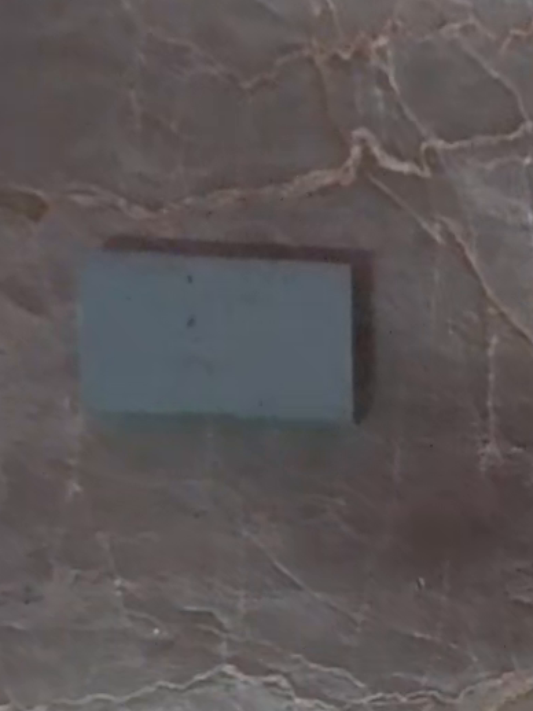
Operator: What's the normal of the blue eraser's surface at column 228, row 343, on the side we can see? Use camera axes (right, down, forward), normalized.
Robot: [-0.16, -0.16, -0.97]
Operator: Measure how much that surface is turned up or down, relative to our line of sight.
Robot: Up by 10 degrees
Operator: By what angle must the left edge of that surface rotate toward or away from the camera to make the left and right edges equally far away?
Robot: Turn it toward the camera by 12 degrees
